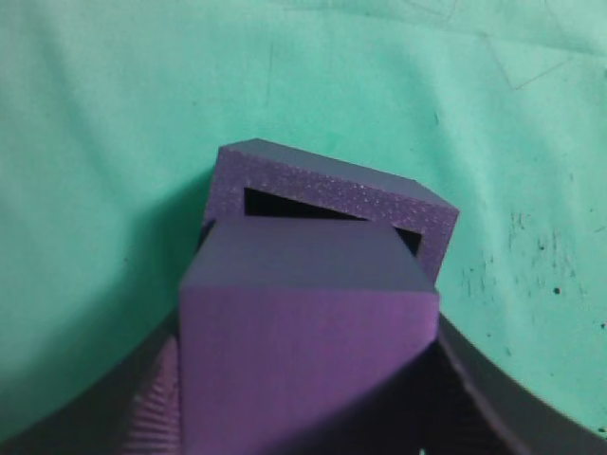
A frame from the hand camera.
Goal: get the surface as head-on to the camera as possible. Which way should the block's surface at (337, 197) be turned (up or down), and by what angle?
Turn it up by 11 degrees

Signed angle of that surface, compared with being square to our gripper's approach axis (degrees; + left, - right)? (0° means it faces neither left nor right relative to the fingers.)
5

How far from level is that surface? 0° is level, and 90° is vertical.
5 degrees

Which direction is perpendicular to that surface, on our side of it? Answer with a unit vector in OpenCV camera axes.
(-0.07, 0.26, -0.96)

